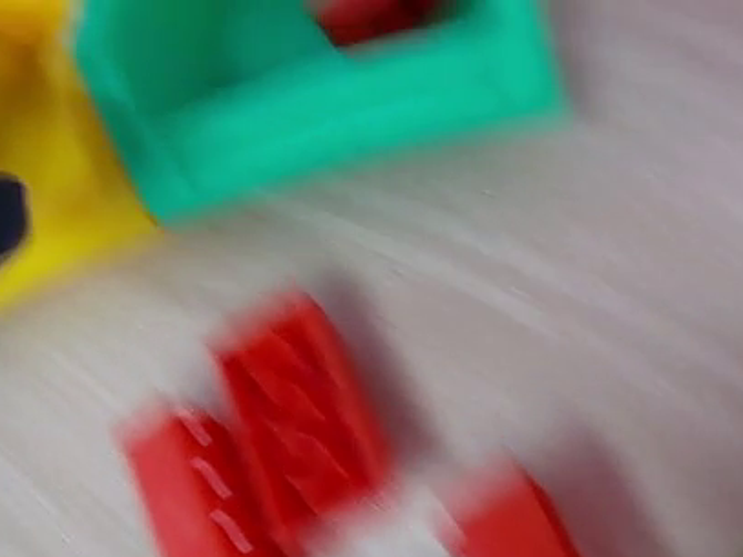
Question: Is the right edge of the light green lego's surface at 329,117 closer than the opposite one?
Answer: yep

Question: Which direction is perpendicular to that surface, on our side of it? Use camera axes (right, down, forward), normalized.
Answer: (-0.18, 0.34, -0.92)

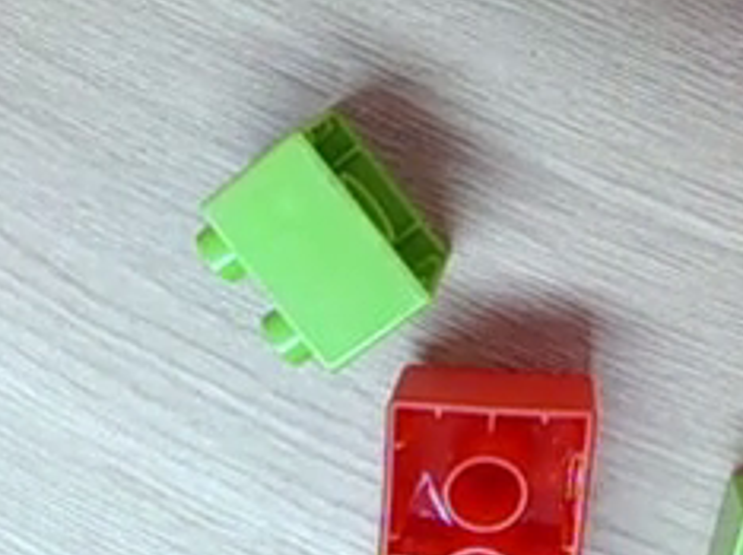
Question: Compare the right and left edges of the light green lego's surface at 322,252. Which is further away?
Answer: the left edge

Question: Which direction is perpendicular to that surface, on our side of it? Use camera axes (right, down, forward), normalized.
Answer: (-0.12, 0.20, -0.97)

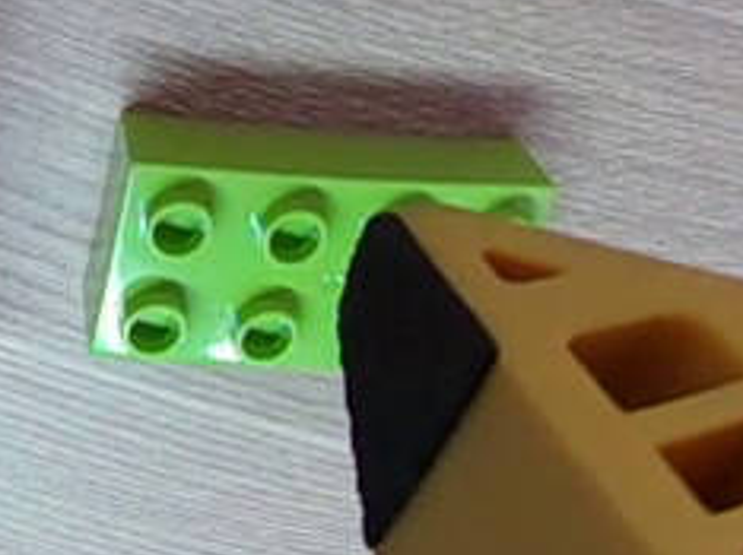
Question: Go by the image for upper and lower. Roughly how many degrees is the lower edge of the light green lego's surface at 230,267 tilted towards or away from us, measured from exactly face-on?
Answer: away from us by 28°

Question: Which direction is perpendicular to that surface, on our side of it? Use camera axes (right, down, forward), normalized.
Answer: (0.23, 0.47, -0.85)

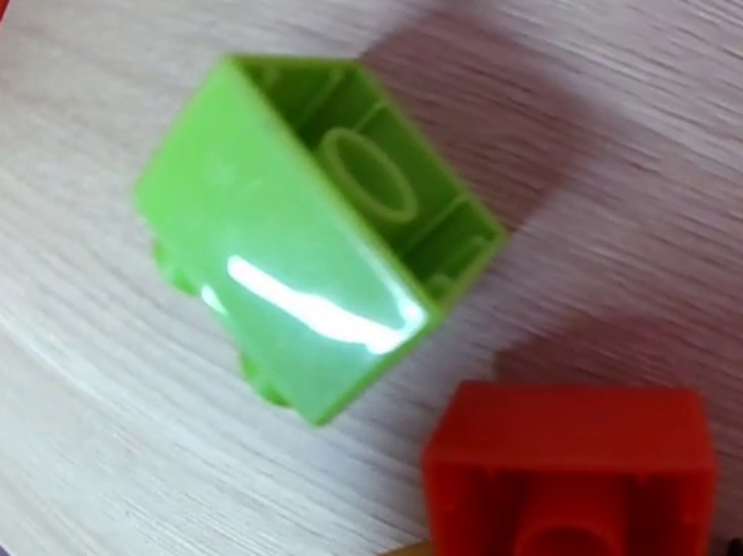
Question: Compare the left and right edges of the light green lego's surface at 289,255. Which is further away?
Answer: the left edge

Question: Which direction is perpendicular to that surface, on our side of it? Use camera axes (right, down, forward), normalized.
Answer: (-0.37, 0.27, -0.89)

